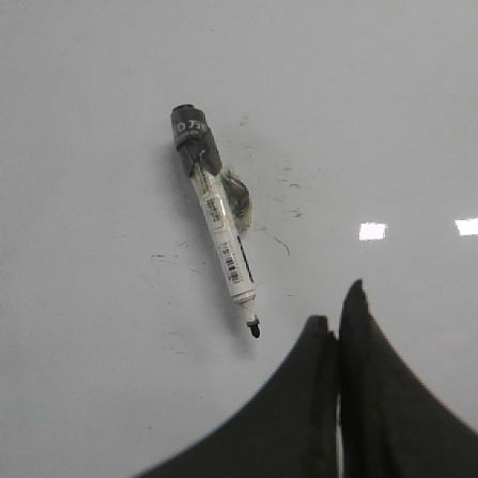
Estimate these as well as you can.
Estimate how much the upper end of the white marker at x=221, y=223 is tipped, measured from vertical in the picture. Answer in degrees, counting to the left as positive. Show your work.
Ends: upper x=184, y=104; lower x=256, y=337
Result: 17
